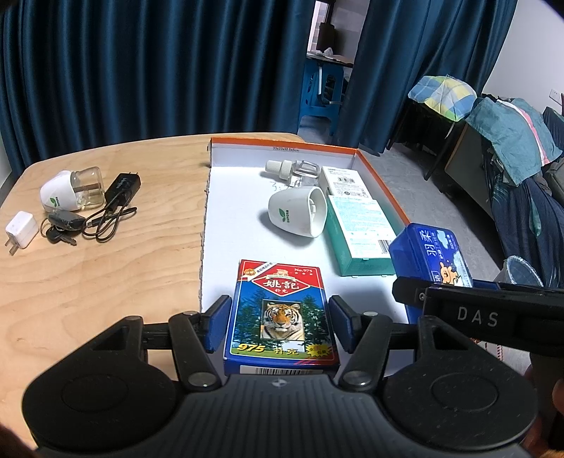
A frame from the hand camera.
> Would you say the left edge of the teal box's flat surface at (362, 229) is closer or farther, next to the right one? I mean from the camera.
Closer
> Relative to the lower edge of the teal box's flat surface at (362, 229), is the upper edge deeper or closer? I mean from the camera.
Deeper
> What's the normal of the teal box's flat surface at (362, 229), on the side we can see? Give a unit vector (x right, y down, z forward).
[0.16, -0.71, -0.68]
